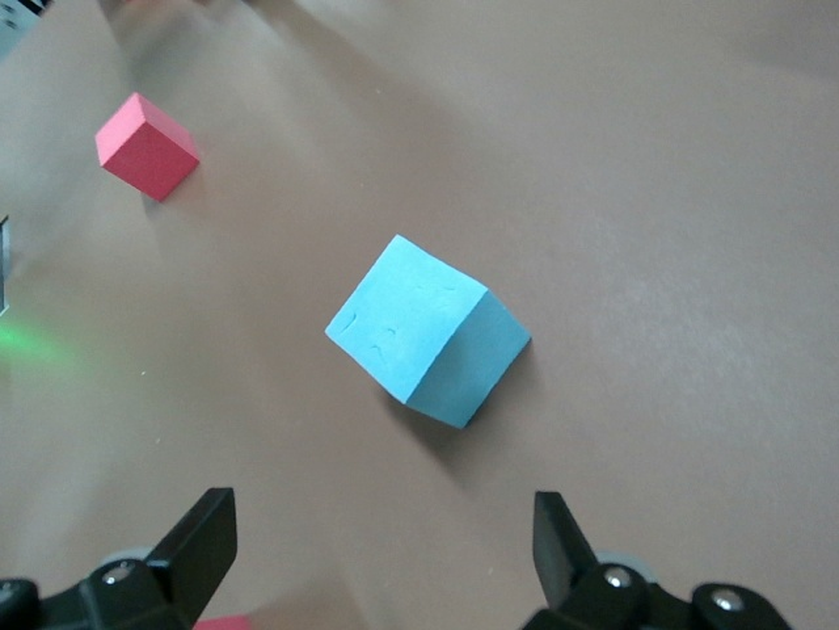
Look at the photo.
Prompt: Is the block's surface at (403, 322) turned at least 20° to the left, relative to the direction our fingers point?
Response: yes

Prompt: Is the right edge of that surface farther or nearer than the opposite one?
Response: nearer

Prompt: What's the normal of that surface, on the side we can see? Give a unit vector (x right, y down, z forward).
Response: [-0.47, -0.36, -0.81]

